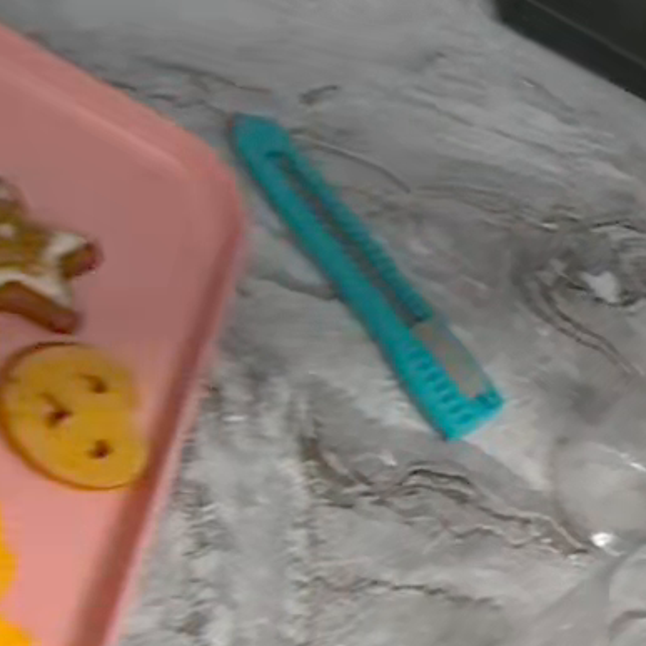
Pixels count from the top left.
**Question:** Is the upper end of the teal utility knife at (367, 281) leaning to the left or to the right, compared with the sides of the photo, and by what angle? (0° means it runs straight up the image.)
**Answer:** 38° to the left

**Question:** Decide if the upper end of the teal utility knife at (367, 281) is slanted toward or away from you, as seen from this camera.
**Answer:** Away from me

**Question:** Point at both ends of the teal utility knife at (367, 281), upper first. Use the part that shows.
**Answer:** (238, 116) and (481, 426)

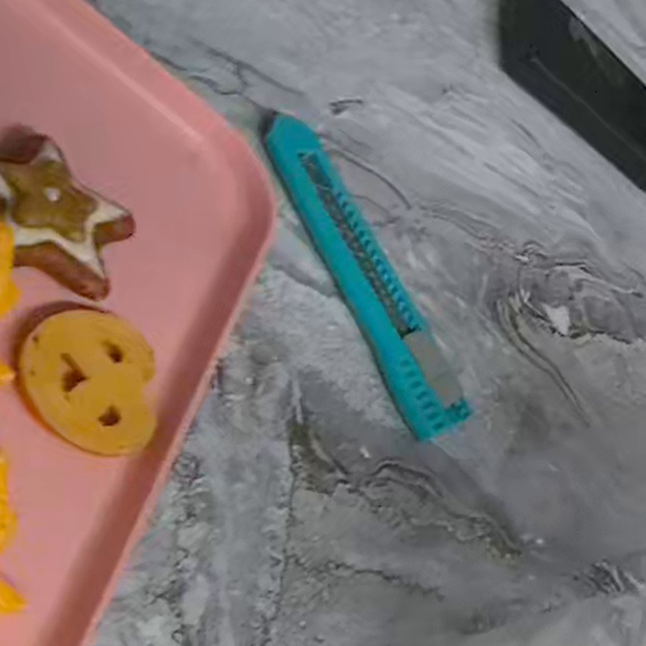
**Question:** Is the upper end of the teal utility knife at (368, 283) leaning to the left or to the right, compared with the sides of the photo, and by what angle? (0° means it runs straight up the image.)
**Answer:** 29° to the left

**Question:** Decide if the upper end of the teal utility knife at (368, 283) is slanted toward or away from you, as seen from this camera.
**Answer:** Away from me

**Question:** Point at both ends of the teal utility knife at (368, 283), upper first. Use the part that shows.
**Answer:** (276, 115) and (449, 430)

